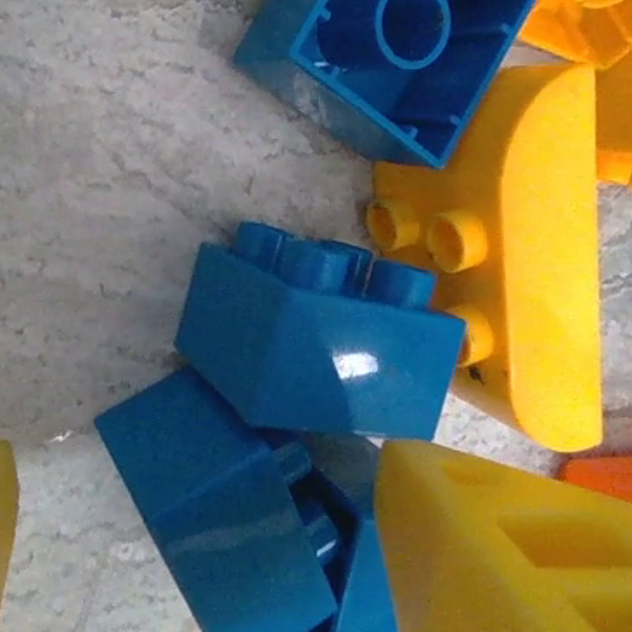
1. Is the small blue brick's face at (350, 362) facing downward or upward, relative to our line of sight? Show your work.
Normal (right, down, forward): x=0.47, y=0.29, z=-0.83
Result: Down.
